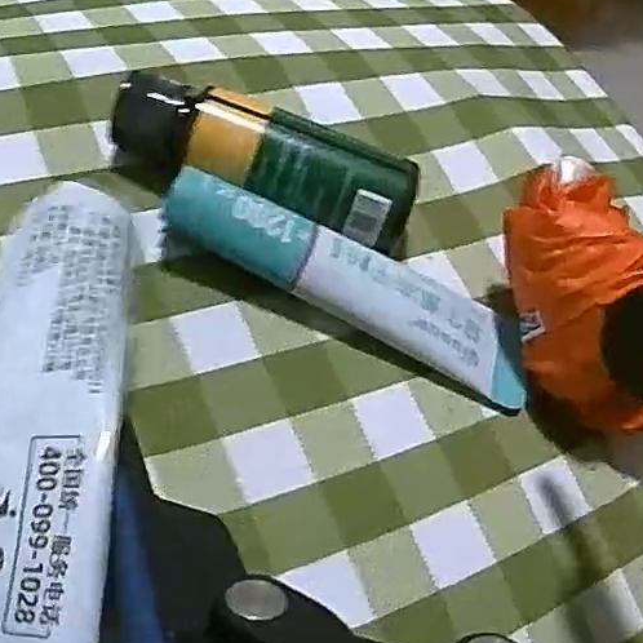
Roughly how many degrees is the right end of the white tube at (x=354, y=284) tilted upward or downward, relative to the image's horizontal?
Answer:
26 degrees down.
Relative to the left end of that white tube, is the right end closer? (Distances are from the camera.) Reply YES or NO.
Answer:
NO
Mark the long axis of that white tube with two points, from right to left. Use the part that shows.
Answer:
(x=537, y=378) and (x=167, y=194)
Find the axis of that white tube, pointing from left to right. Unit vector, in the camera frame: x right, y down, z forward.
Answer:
[0.89, 0.43, 0.18]
